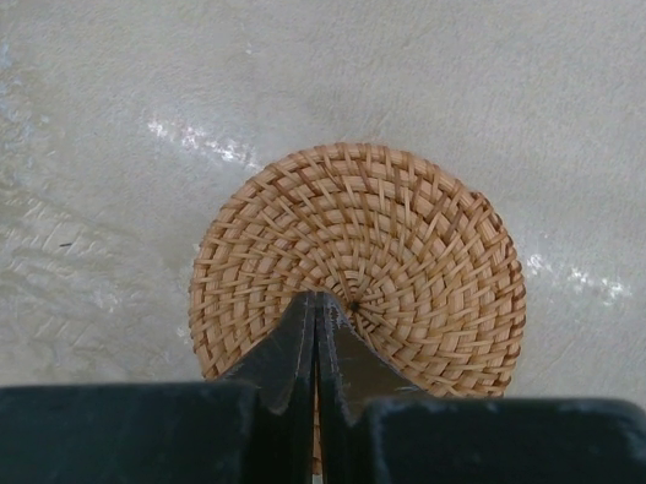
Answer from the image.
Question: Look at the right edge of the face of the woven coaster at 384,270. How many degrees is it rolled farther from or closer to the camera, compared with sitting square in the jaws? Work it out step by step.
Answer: Normal (right, down, forward): x=-0.09, y=0.04, z=-1.00
Line between the fingertips: x=1.00, y=0.00, z=0.00
Result: closer to the camera by 5 deg

